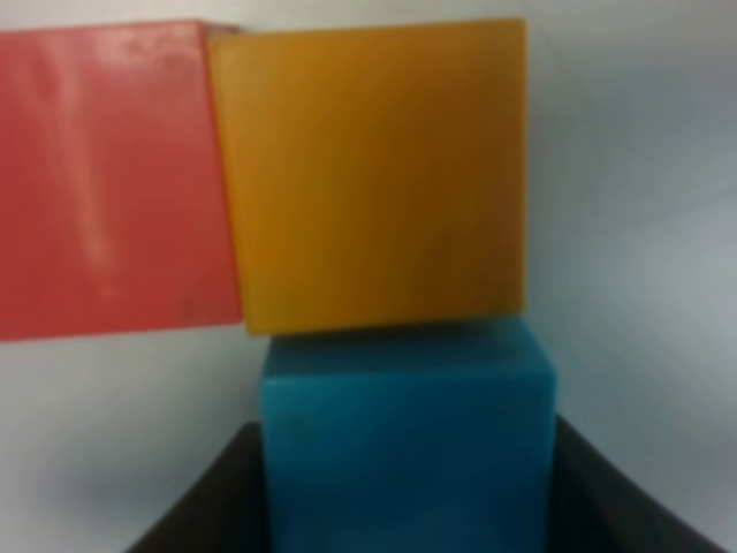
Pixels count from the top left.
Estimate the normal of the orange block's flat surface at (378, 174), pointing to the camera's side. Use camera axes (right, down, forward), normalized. (0.09, 0.24, -0.97)
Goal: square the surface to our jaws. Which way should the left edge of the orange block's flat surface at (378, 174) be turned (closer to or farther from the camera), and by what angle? turn it 5° farther from the camera
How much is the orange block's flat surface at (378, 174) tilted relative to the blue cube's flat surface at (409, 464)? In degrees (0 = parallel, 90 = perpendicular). 4°
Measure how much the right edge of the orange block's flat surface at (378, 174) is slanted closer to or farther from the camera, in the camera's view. 6° farther
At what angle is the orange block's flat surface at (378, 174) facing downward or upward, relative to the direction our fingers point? 8° up
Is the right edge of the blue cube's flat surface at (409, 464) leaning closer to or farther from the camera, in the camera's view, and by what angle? 5° farther
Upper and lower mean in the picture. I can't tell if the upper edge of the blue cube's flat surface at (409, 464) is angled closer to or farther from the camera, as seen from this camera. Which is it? closer
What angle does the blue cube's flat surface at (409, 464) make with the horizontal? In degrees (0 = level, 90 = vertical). 7°
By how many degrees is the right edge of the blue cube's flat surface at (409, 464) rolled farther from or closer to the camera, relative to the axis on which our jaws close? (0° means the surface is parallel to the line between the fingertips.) 1° farther
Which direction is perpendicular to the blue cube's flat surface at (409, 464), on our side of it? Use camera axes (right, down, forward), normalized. (0.02, 0.25, -0.97)
